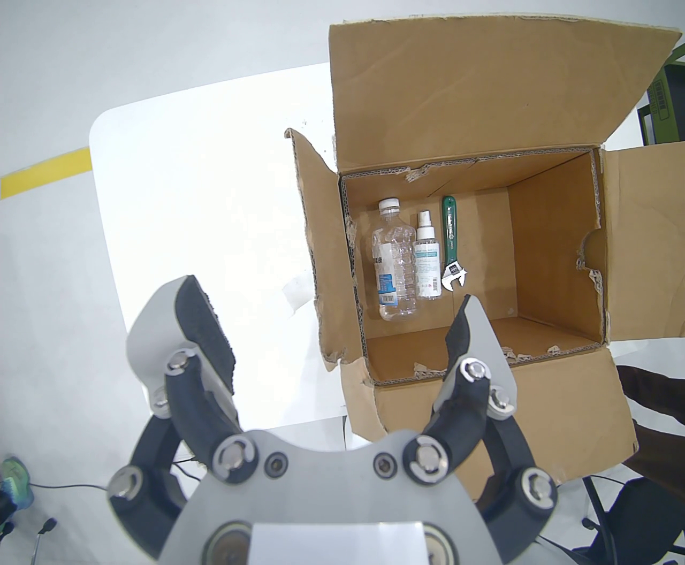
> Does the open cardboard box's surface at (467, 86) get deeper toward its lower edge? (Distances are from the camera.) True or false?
True.
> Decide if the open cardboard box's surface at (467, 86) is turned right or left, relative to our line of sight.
Right.
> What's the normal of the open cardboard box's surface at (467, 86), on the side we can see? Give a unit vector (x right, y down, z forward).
[0.13, 0.94, -0.32]
